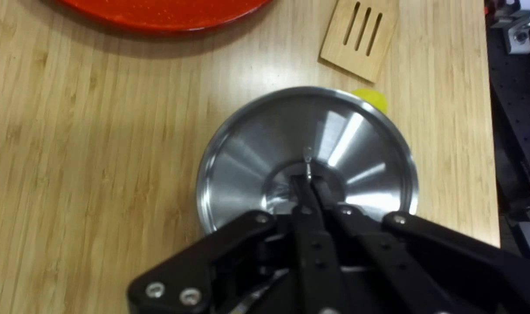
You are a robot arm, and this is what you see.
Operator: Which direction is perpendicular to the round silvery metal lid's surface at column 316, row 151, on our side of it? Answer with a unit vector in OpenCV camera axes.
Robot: (0.03, -0.03, -1.00)
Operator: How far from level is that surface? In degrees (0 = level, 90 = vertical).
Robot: 14°.
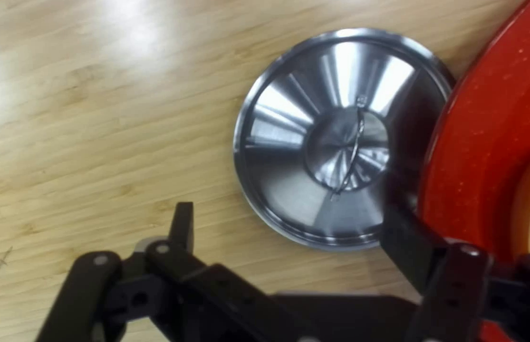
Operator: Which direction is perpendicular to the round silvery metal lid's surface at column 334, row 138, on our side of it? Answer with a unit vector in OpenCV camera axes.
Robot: (0.06, 0.31, -0.95)
